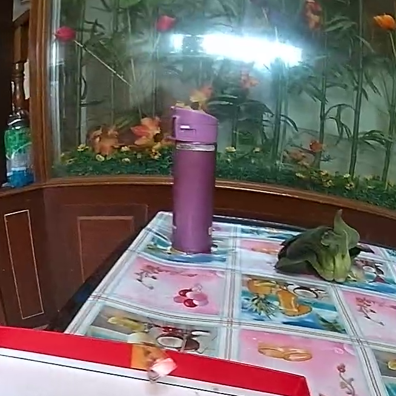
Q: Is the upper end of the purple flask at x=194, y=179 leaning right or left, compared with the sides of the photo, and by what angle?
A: 2° right
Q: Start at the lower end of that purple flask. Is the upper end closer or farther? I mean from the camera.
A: Closer
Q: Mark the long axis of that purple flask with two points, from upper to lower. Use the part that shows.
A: x=196, y=106 and x=191, y=254
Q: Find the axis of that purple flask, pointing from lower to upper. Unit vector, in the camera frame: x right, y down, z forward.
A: [0.04, -0.98, -0.20]
